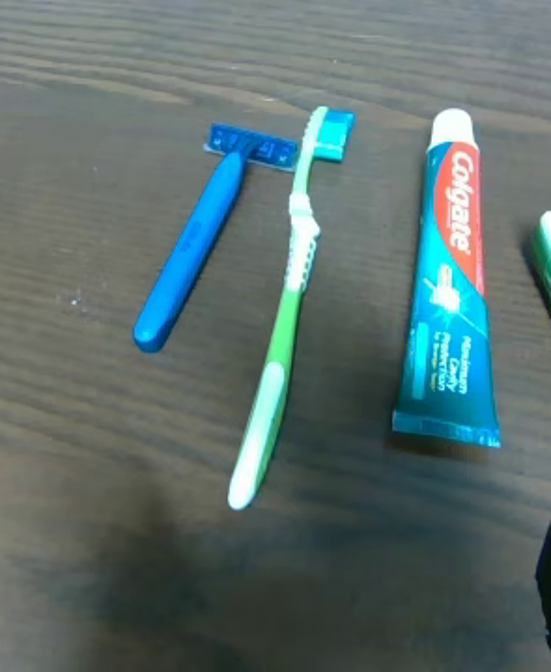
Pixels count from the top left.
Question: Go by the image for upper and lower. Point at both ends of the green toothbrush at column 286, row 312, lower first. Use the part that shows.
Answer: column 251, row 512 and column 321, row 106

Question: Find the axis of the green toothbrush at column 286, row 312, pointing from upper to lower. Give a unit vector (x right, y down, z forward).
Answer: x=-0.15, y=0.84, z=-0.53

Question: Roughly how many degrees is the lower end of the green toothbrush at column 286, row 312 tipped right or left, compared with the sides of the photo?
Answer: Left by 10 degrees

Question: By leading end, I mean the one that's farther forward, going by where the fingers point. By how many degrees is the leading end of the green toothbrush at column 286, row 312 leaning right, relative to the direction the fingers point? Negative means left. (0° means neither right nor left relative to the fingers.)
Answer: 12

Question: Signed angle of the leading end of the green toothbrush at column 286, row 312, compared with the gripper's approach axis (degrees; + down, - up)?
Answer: -32

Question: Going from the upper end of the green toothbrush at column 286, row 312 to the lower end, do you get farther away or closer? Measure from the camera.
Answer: Closer

